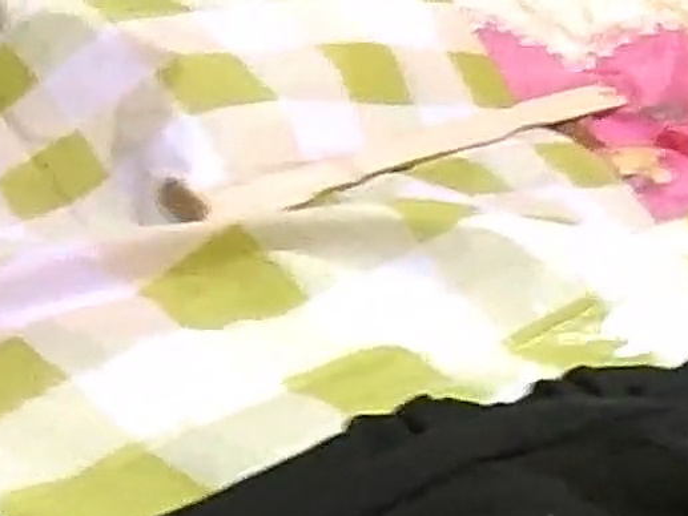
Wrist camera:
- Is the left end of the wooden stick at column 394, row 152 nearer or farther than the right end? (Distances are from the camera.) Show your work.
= Ends: left column 172, row 233; right column 622, row 95
Axis, right to left (right, down, forward): [-0.65, 0.31, -0.70]
Result: Nearer.
